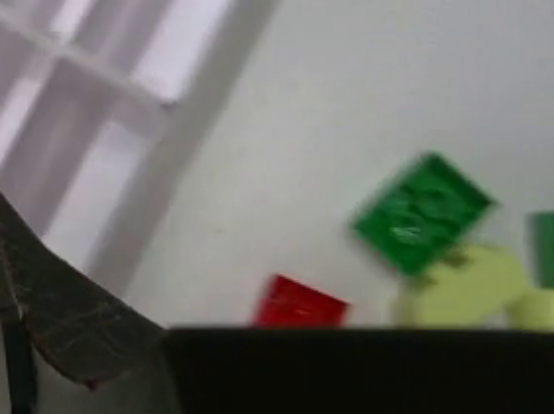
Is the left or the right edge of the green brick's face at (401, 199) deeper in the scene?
Right
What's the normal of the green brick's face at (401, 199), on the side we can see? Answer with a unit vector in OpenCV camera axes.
[0.16, -0.10, -0.98]
